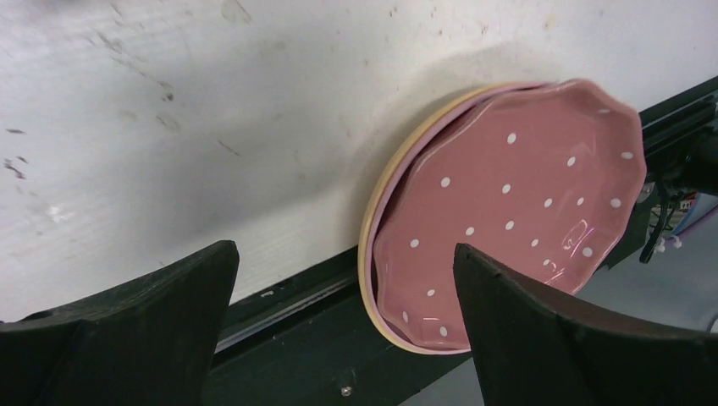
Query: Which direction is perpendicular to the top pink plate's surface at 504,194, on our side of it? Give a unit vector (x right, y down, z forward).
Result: [0.30, 0.48, -0.83]
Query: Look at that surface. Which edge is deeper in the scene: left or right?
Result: The right edge
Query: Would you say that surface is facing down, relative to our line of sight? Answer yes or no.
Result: Yes
